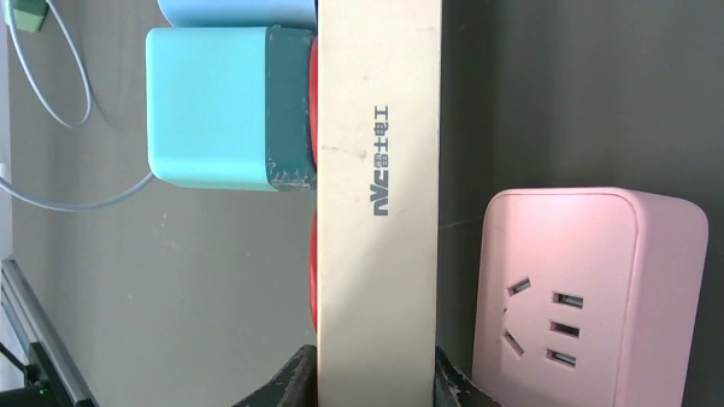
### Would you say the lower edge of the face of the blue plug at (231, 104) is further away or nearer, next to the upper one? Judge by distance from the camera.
nearer

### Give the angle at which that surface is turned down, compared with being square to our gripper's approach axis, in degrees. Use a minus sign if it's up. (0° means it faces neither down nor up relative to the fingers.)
-44

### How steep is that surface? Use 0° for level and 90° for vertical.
33 degrees

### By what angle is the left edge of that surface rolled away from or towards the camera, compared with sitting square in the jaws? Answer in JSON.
{"direction": "away", "degrees": 10}

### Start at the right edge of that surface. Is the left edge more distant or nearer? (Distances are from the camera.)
more distant

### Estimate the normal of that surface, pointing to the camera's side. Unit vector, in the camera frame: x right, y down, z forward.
x=-0.20, y=-0.08, z=-0.98

